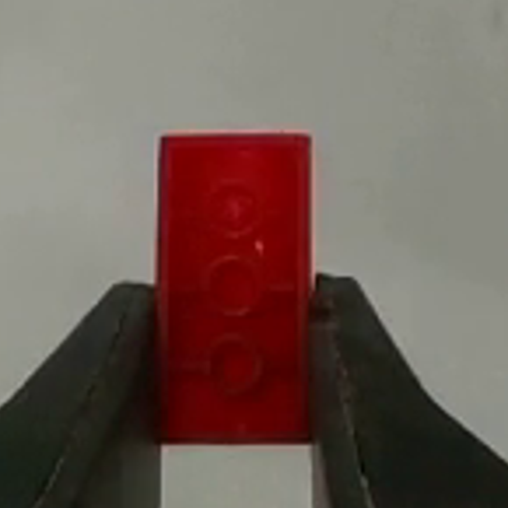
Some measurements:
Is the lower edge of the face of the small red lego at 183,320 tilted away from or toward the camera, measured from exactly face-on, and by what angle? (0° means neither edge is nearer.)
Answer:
2° toward the camera
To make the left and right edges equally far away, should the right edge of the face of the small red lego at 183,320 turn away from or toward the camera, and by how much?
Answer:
turn it 3° toward the camera
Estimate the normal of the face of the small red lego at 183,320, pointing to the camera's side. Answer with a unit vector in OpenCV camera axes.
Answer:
(0.10, -0.09, -0.99)
